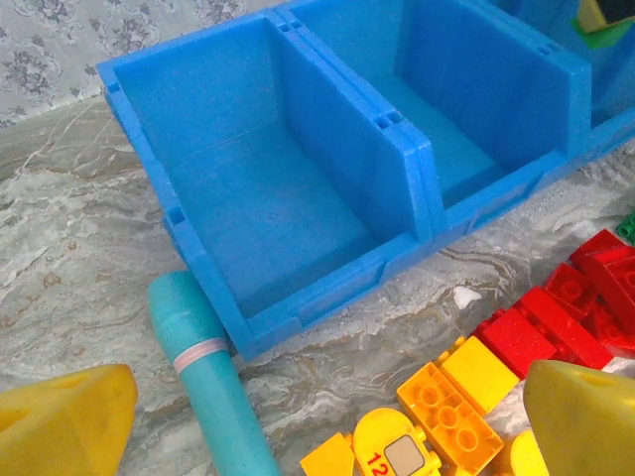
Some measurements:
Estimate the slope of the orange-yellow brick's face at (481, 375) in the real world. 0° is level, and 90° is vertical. 2 degrees
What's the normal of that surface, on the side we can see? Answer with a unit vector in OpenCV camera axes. x=-0.06, y=-0.51, z=-0.86
